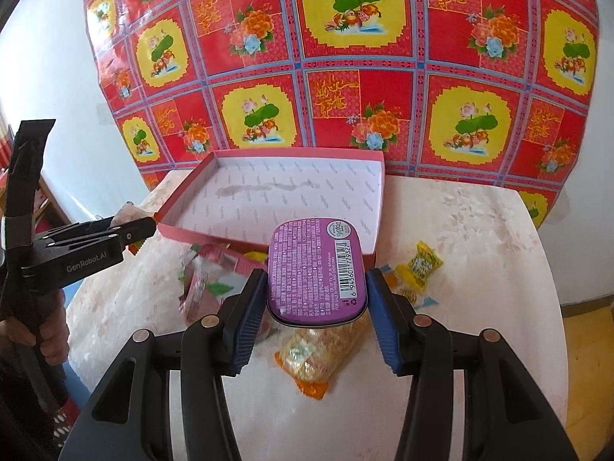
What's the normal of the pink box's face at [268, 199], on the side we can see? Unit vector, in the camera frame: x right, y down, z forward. x=-0.14, y=-0.66, z=-0.74
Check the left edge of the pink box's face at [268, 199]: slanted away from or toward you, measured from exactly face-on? Away
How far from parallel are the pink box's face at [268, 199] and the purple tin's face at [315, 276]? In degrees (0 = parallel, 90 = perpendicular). 9°
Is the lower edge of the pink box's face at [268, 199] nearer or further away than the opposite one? Nearer
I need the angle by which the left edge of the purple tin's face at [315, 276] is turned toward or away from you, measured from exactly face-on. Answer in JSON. {"direction": "away", "degrees": 3}
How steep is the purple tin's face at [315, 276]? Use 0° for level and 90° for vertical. 10°
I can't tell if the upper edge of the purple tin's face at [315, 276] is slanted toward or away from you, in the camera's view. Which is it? Away
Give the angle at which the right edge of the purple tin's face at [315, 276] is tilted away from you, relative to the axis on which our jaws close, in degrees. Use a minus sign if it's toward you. -3
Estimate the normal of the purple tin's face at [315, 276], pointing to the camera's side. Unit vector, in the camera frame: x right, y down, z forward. x=-0.08, y=-0.54, z=-0.84
